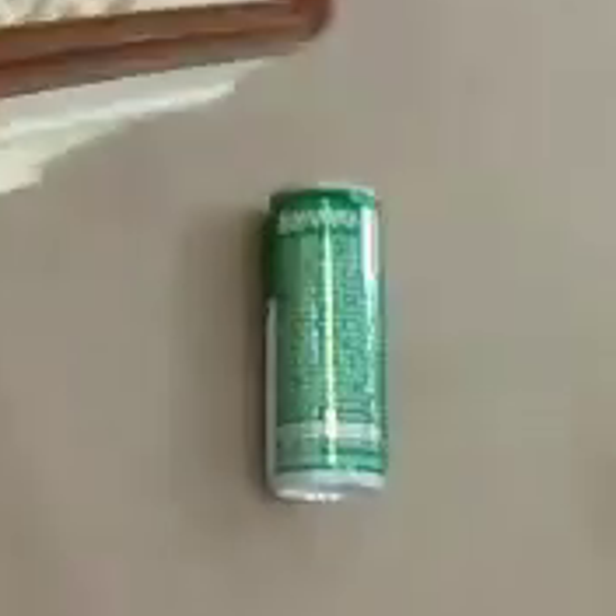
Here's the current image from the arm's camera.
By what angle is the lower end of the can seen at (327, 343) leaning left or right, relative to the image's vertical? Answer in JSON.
{"direction": "right", "degrees": 1}

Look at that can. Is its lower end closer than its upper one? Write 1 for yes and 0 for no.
1

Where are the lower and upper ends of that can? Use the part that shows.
(329, 499) and (326, 186)

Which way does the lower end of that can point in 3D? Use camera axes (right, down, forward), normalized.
(0.01, 0.96, -0.26)

